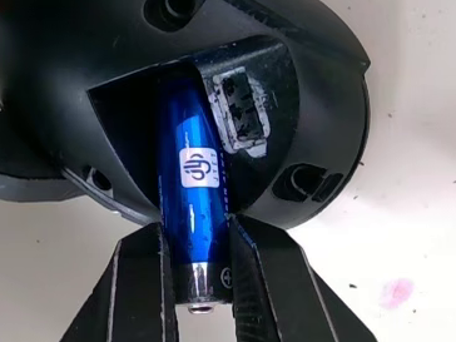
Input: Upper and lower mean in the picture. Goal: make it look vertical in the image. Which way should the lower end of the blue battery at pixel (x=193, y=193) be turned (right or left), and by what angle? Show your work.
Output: Ends: lower (x=203, y=311); upper (x=182, y=74)
Result: Turn it left by 5 deg.
